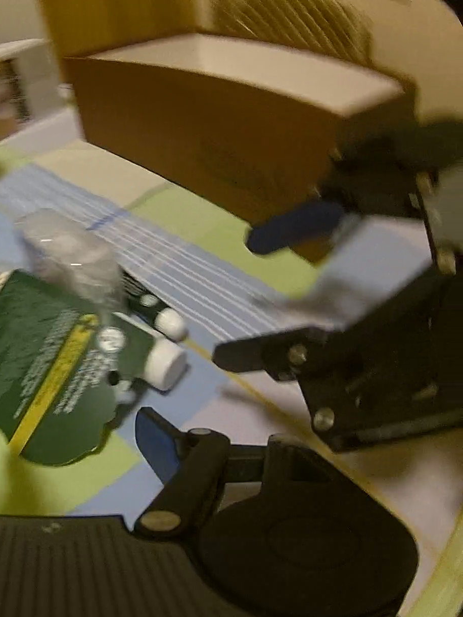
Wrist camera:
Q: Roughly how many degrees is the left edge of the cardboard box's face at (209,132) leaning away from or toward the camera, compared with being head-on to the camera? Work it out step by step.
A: Normal (right, down, forward): (-0.70, 0.50, -0.51)
Result: 46 degrees away from the camera
